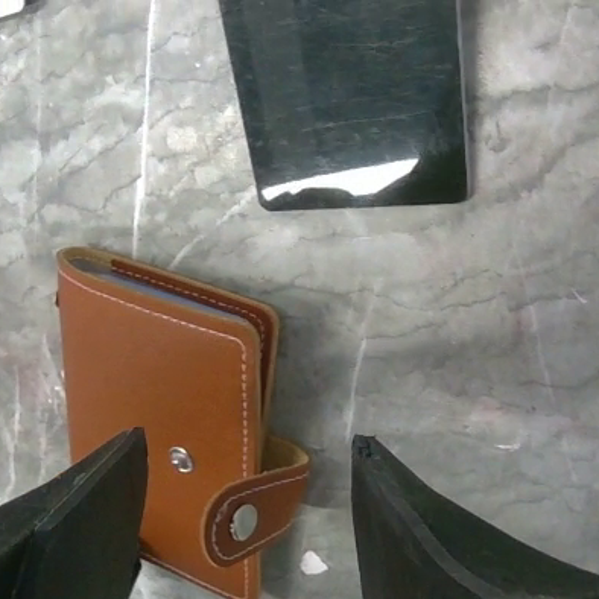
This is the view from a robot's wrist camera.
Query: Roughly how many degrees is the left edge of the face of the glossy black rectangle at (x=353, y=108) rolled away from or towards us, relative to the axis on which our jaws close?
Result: Away by 28°.
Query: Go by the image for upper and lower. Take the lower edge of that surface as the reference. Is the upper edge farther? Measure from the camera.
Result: No.
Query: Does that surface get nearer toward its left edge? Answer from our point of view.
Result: No.
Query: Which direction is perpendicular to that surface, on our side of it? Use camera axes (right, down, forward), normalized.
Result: (-0.44, 0.40, -0.80)
